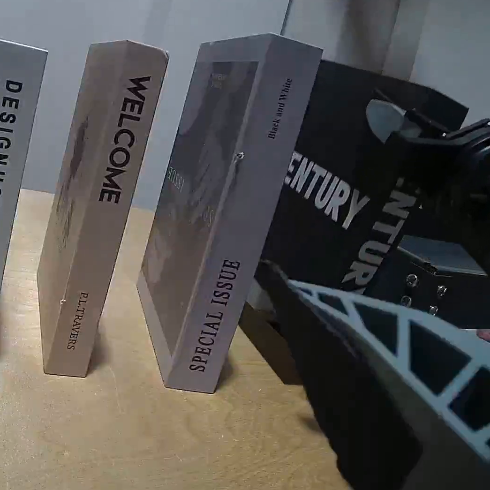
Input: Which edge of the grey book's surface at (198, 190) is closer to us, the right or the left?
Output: right
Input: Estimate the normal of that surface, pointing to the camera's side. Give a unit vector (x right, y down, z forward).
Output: (-0.89, -0.16, -0.43)
